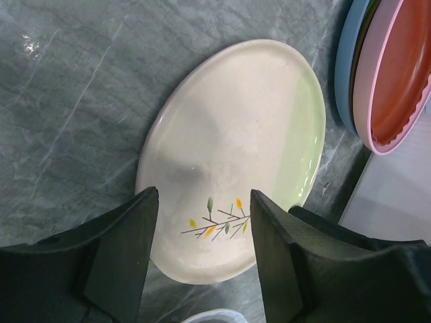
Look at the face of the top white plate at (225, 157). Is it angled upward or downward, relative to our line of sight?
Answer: Down.
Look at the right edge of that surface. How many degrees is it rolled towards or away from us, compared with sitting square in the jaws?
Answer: Away by 38 deg.
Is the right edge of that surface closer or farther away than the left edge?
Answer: Farther away.
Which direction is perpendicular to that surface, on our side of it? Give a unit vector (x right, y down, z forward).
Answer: (0.60, 0.30, -0.74)
